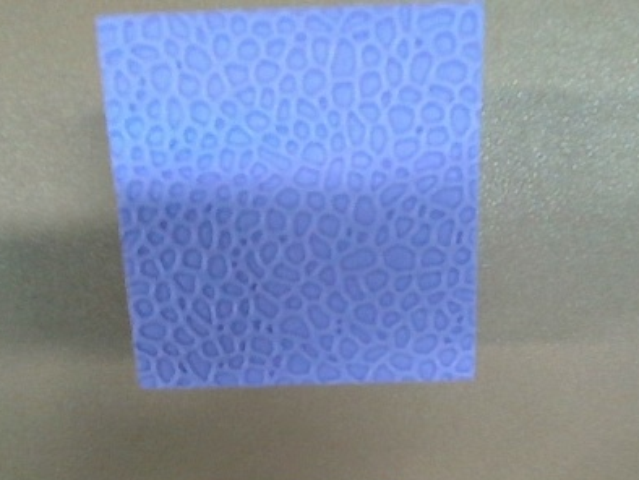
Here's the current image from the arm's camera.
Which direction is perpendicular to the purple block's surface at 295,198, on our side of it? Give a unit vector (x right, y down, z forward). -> (-0.06, 0.10, -0.99)
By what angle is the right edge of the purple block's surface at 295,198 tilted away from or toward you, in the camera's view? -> Toward by 5°
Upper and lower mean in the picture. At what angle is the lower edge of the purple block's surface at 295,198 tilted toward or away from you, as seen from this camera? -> Away by 2°
